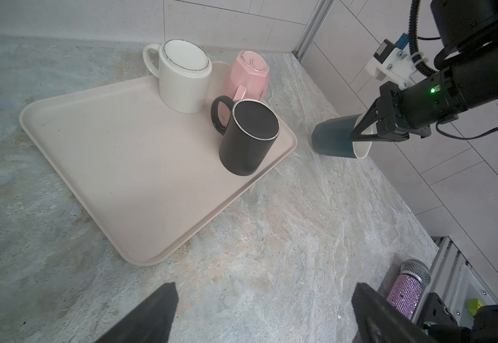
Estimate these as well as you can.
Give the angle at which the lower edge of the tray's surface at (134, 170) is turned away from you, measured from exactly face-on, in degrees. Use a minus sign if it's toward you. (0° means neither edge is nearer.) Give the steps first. Normal (right, down, forward): x=0.32, y=-0.50, z=-0.80
Result: -30
